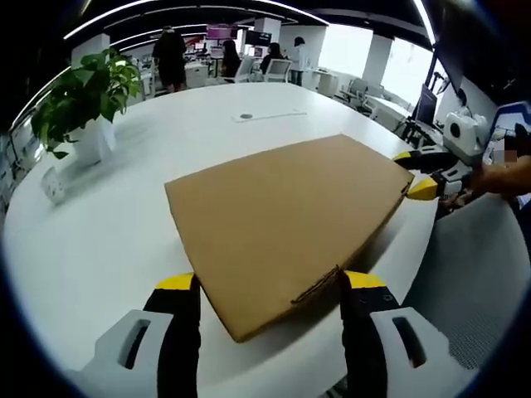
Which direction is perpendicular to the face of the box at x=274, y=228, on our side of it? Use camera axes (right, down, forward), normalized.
(0.05, -0.69, -0.72)

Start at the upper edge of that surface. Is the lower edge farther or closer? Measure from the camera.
closer

